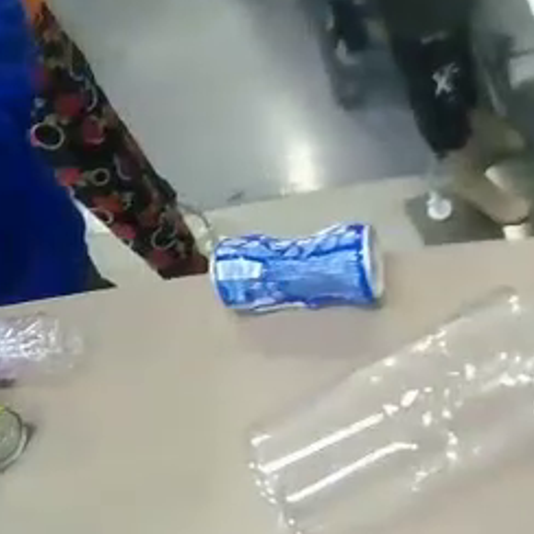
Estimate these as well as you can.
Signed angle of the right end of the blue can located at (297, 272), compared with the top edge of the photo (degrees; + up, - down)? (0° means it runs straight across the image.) 5
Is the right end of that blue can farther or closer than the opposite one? closer
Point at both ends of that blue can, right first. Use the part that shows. (382, 265) and (211, 279)
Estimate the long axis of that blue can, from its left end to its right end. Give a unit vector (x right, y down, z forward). x=0.92, y=-0.10, z=-0.38
